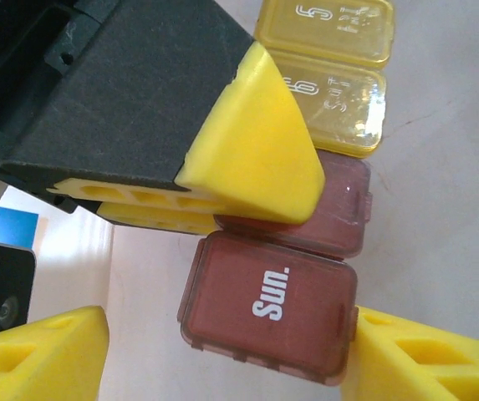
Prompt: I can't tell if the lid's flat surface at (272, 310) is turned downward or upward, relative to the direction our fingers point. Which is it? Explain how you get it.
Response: Normal (right, down, forward): (0.01, -0.30, -0.95)
Fingers: (-0.07, -0.43, 0.90)
Result: up

